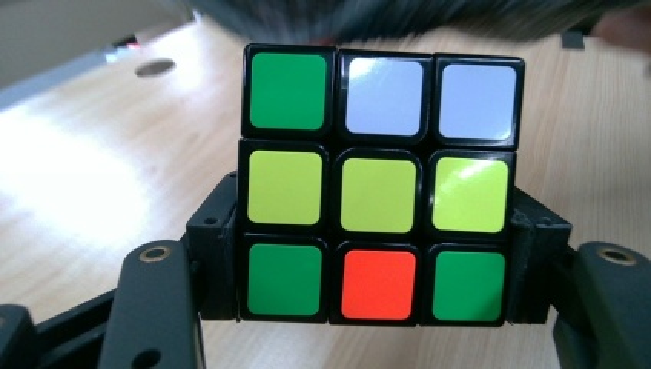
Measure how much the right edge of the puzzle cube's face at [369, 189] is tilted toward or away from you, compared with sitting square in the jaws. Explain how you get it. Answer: Normal (right, down, forward): [-0.04, 0.11, -0.99]
Line between the fingertips: [1.00, 0.00, 0.00]
Result: 2° toward me
